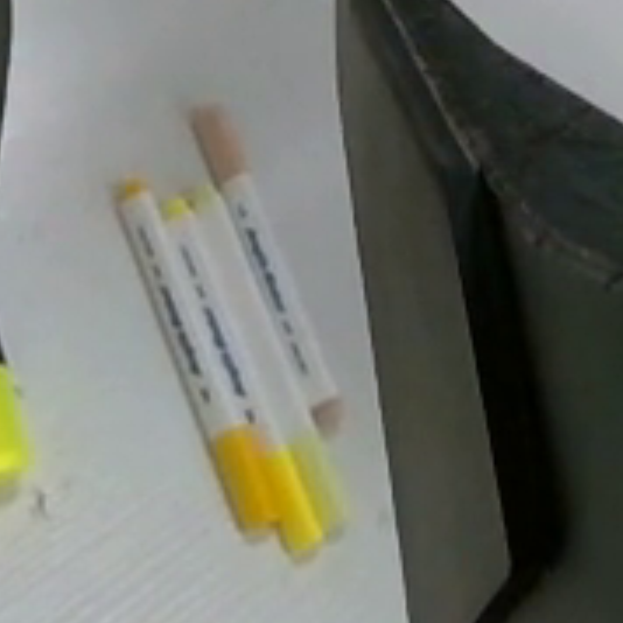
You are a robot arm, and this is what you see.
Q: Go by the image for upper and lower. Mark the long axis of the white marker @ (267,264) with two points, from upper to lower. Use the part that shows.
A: (205,107) and (334,431)
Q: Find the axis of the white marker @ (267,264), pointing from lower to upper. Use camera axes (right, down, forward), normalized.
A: x=-0.38, y=-0.90, z=0.19
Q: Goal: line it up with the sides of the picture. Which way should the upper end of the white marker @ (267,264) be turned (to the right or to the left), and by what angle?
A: Turn it 22 degrees to the right
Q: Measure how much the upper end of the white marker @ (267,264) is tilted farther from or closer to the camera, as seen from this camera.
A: 13 degrees farther from the camera
